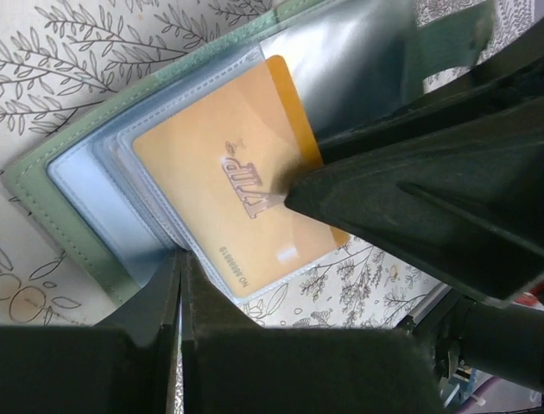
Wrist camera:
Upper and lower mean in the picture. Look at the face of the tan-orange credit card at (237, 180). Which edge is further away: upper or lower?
the lower edge
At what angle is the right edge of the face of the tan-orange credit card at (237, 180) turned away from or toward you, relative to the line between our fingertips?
10° away from me
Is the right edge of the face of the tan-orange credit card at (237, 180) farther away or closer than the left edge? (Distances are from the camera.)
farther away
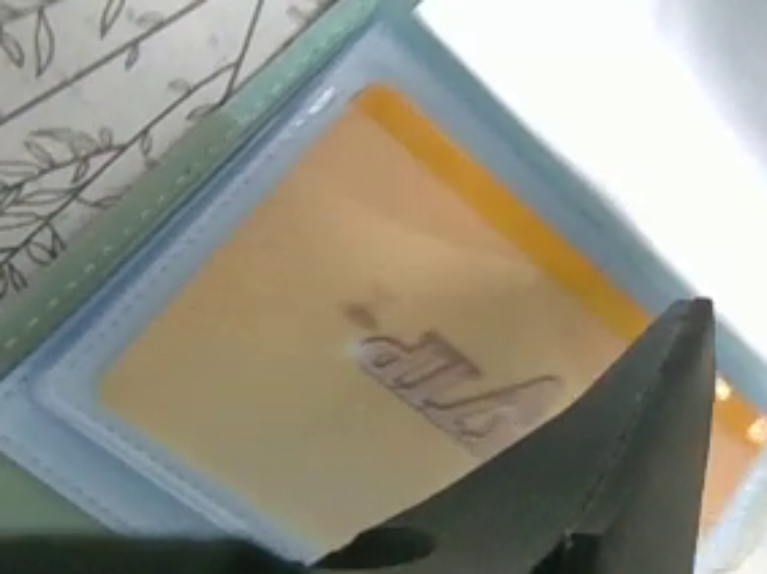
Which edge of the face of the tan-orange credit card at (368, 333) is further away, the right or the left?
the right edge
